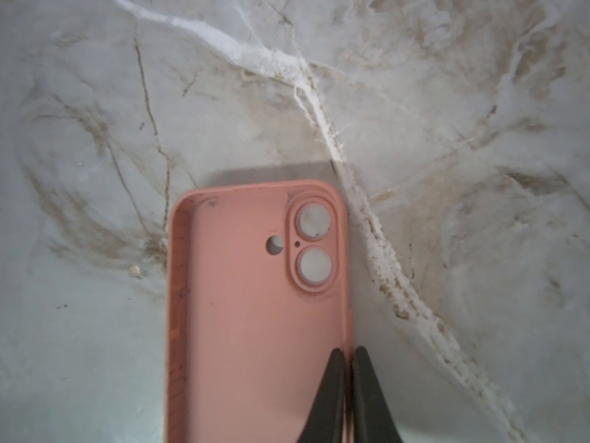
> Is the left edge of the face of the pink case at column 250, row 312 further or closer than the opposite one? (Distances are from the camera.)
Further
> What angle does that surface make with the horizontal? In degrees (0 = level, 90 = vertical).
3°
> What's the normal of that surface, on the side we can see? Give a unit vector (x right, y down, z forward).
x=-0.36, y=-0.08, z=-0.93
